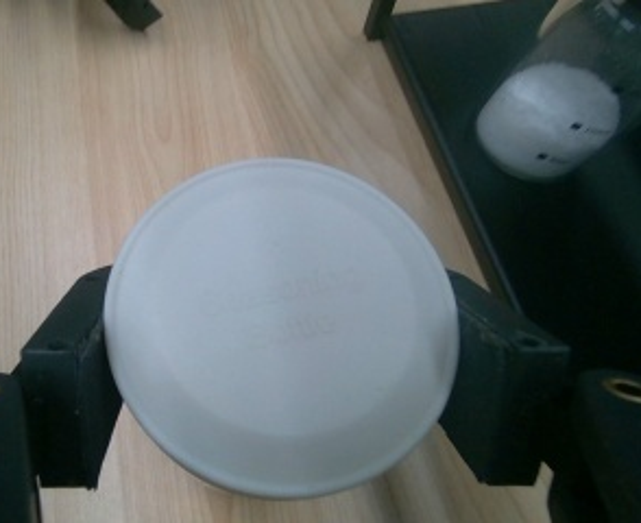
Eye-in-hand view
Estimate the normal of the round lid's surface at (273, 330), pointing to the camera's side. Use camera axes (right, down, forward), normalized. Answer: x=0.24, y=-0.40, z=-0.88
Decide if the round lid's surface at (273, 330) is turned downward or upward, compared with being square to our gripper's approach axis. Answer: upward
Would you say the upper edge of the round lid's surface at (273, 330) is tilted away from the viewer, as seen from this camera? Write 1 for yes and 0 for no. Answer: 1
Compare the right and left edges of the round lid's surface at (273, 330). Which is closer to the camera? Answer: the left edge
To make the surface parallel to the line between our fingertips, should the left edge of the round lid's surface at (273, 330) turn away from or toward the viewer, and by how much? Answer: turn it 2 degrees away from the viewer
